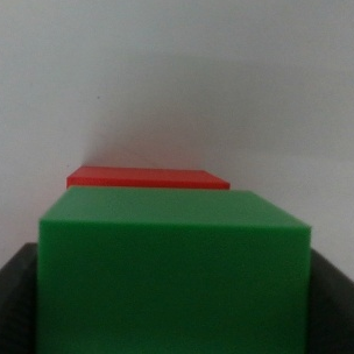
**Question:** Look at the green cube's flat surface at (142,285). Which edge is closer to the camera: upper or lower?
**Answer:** The upper edge.

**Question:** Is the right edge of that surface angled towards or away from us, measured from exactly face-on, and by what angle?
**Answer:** 0°.

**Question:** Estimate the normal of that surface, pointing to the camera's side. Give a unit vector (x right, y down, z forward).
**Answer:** x=0.07, y=0.09, z=-0.99

